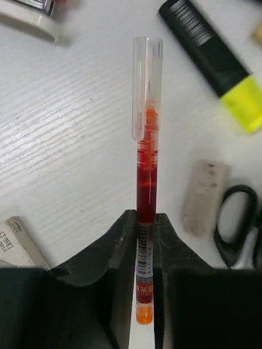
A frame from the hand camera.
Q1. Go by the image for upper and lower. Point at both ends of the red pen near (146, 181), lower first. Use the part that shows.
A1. (143, 323) and (149, 37)

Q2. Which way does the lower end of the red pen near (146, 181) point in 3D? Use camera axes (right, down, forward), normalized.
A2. (-0.01, 0.98, 0.18)

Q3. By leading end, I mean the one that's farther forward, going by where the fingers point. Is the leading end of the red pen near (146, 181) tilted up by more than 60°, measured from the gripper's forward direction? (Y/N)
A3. N

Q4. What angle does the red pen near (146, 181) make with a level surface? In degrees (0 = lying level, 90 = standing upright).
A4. 7°

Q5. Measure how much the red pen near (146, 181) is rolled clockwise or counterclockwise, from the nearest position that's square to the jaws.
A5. 2° clockwise

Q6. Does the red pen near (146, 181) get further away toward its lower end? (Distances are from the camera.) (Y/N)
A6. Y

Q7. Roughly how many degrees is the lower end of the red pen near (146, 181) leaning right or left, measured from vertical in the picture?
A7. 1° left

